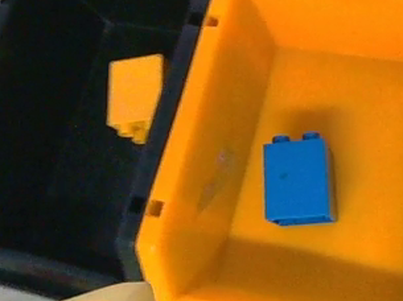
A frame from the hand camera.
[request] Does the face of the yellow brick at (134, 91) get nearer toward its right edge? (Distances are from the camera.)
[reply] yep
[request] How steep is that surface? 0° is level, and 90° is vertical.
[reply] 1°
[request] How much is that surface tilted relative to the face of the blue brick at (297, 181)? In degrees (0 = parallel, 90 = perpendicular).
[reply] 2°
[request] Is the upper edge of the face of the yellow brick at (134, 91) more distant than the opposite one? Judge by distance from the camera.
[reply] yep
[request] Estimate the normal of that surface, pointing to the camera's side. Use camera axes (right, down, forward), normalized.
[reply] x=-0.38, y=-0.21, z=-0.90
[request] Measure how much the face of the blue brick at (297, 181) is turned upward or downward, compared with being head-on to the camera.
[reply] up by 11°
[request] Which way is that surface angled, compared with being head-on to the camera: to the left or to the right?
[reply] left
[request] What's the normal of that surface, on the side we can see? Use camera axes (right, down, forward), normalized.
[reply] x=-0.38, y=-0.24, z=-0.89
